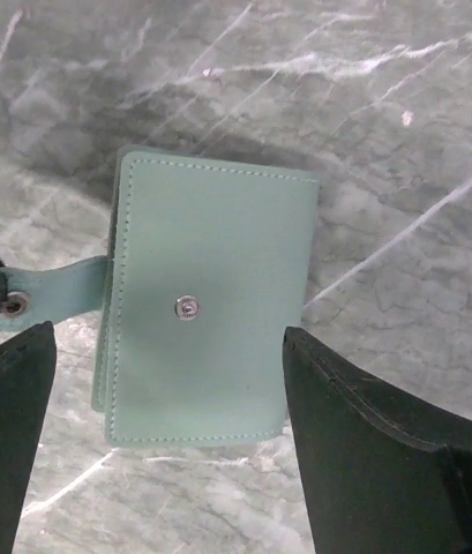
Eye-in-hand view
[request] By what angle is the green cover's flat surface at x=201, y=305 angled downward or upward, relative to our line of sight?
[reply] 12° down
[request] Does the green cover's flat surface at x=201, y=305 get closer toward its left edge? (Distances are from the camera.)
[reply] Yes
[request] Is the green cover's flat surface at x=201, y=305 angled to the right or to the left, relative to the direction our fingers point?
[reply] Right
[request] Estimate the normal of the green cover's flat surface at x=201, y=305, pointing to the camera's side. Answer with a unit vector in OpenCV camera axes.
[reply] x=0.38, y=0.15, z=-0.91
